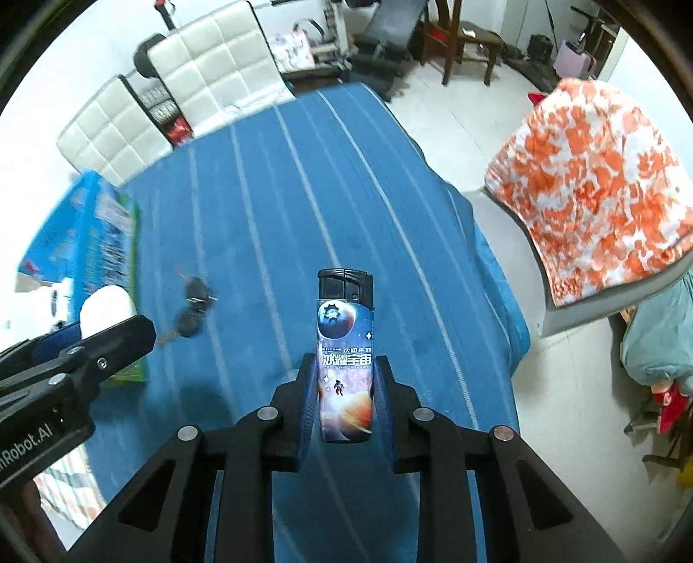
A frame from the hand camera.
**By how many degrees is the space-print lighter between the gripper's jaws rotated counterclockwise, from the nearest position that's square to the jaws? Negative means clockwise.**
2

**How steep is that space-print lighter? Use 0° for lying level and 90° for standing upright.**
8°

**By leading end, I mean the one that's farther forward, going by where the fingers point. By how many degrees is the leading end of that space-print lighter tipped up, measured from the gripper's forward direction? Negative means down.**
70

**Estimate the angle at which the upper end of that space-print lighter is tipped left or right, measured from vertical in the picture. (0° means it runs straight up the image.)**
left by 2°

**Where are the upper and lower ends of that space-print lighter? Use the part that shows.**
(343,268) and (348,443)

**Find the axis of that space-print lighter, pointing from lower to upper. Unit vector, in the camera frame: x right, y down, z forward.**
[-0.03, -0.99, 0.14]

